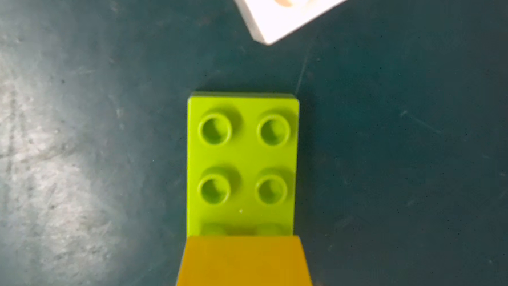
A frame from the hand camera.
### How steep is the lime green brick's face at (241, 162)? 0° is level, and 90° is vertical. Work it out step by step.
Normal (right, down, forward): [0.08, 0.20, -0.98]
Up: [0.13, 0.23, -0.96]
Result: 3°

